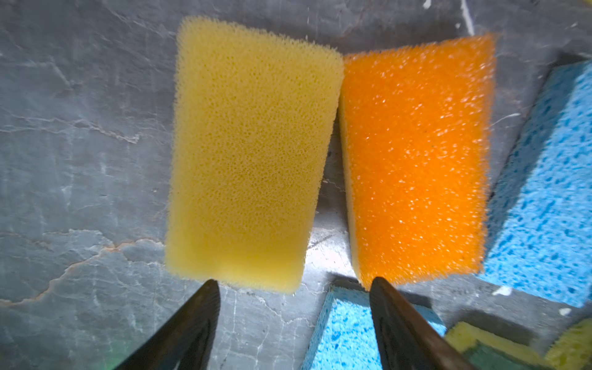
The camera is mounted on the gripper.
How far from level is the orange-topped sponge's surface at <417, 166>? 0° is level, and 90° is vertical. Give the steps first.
Normal (right, down, forward): x=0.01, y=0.24, z=-0.97
Up: x=0.03, y=0.24, z=-0.97
Result: 1°
